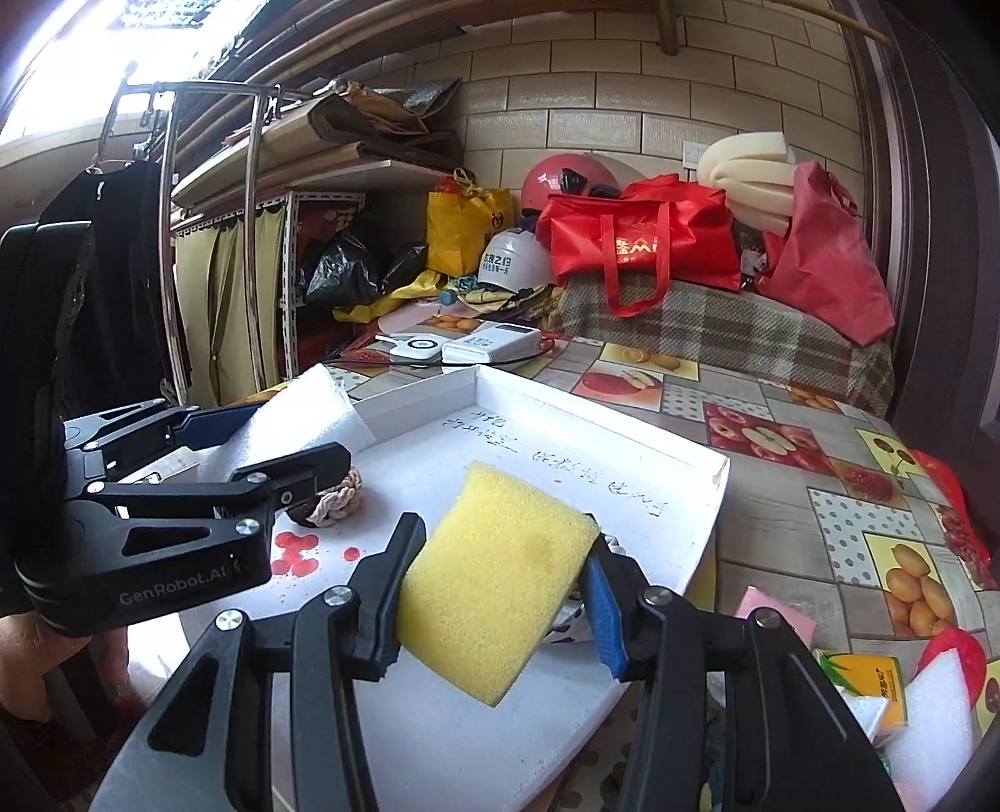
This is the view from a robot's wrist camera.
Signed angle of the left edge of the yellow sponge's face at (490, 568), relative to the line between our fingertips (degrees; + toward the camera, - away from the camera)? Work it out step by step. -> Normal (right, down, forward): (0.01, -0.63, -0.78)
Line between the fingertips: (1.00, 0.00, 0.01)
Result: 0
